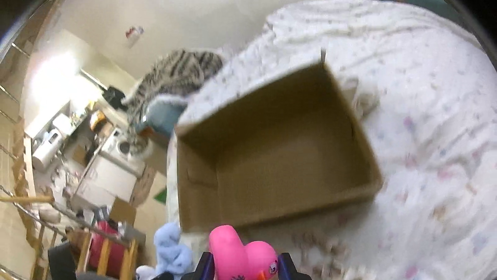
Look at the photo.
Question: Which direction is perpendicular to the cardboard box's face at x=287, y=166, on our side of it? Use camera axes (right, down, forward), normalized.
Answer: [-0.54, -0.42, -0.73]

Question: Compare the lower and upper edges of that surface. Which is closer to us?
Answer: lower

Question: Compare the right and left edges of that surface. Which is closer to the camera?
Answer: right

